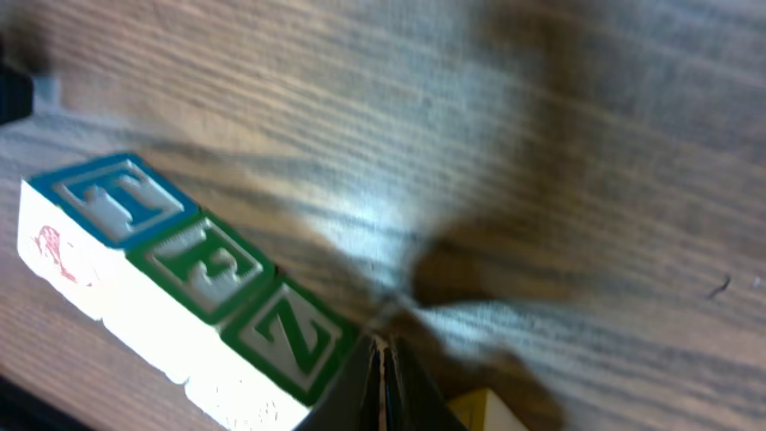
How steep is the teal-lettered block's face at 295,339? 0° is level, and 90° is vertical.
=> 89 degrees.
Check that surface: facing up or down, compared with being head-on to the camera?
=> Up.
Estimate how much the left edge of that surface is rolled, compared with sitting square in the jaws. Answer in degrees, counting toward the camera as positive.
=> 32
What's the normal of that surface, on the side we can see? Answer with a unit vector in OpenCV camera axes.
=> x=0.54, y=-0.66, z=-0.53
